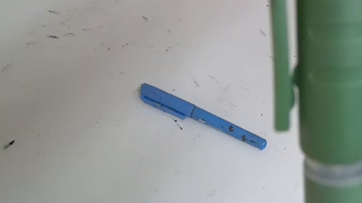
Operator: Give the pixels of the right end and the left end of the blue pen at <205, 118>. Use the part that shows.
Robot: <266, 144> and <139, 89>
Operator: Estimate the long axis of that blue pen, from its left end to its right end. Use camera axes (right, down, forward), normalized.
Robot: [0.87, 0.40, -0.28]
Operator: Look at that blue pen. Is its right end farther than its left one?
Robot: no
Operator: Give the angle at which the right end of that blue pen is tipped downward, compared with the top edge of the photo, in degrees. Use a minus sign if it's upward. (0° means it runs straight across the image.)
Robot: 24
